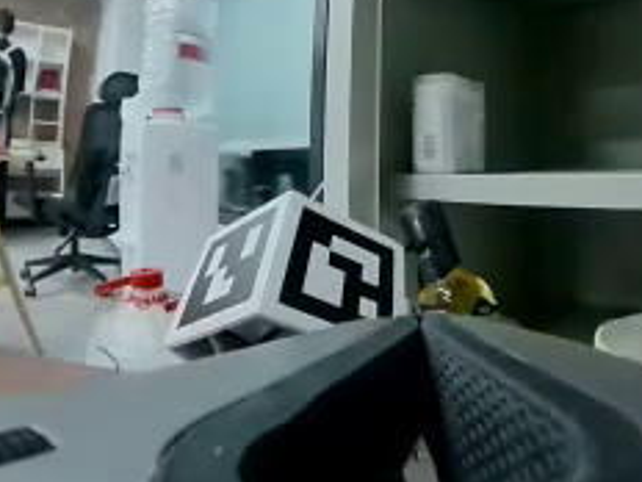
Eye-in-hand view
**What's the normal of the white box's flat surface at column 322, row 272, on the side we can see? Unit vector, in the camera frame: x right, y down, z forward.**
(0.48, -0.51, -0.72)

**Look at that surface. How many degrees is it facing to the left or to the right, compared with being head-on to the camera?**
To the right by 32°.

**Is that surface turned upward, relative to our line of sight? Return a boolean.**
True

